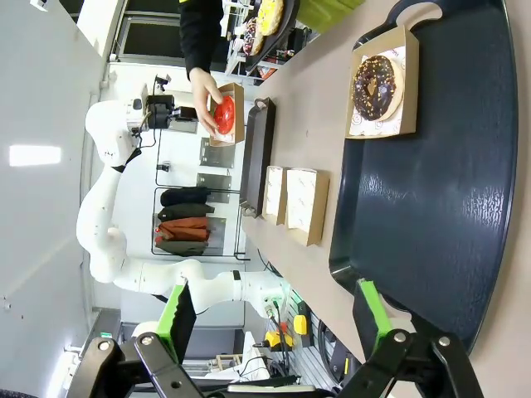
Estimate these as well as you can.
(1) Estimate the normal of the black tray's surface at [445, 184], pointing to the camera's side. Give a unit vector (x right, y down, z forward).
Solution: x=-0.95, y=-0.07, z=-0.29
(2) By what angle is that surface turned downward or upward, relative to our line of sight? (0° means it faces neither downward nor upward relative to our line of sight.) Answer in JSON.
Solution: {"direction": "up", "degrees": 8}
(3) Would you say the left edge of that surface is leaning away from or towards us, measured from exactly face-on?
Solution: Away.
